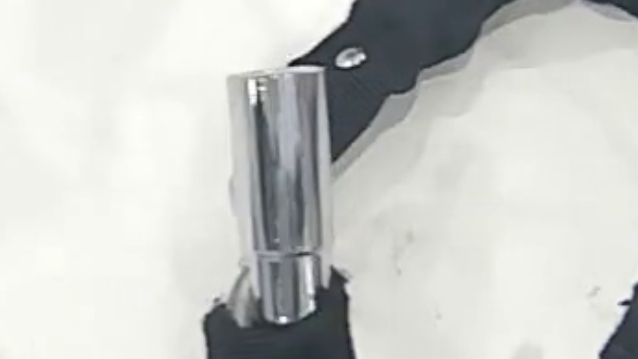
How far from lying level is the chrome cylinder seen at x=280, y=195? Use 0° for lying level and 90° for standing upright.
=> 25 degrees
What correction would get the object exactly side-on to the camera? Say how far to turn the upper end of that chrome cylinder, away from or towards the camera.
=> Turn it 6 degrees away from the camera
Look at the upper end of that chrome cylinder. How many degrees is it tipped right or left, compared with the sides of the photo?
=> 2 degrees left
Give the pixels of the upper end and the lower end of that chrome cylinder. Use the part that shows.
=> x=276, y=67 and x=284, y=322
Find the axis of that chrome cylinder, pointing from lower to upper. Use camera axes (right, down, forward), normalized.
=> x=-0.03, y=-1.00, z=-0.09
